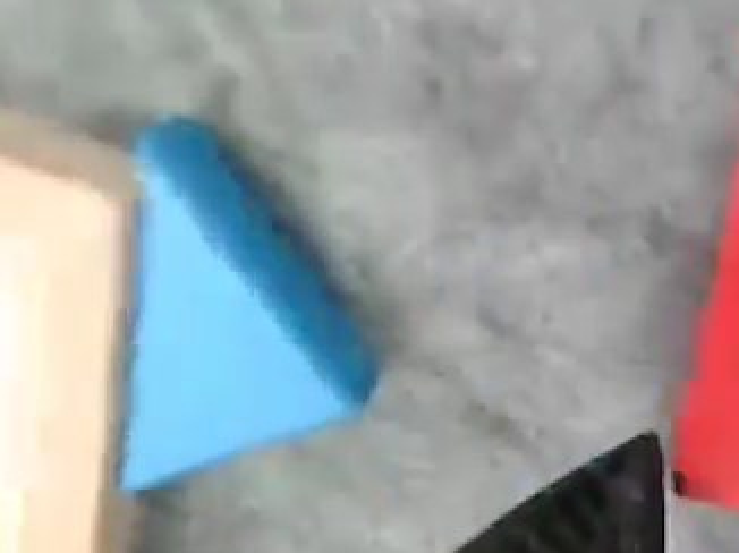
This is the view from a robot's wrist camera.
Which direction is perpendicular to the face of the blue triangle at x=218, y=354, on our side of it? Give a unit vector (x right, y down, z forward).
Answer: (-0.37, 0.47, -0.80)
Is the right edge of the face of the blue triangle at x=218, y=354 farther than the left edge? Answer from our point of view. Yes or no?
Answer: no
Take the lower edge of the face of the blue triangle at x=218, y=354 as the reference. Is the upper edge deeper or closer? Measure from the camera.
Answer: closer
